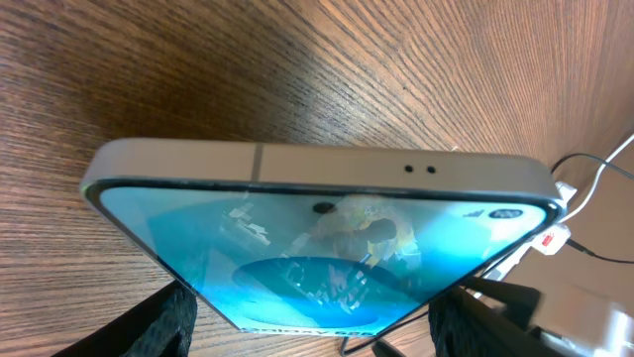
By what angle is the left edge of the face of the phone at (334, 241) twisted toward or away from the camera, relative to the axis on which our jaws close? 1° away.
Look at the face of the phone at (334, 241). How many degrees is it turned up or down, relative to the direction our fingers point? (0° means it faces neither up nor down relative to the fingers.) 26° down.
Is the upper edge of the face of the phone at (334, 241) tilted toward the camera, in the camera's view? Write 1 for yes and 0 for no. 1
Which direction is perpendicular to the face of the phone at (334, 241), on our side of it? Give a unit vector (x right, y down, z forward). [-0.02, 0.79, -0.61]
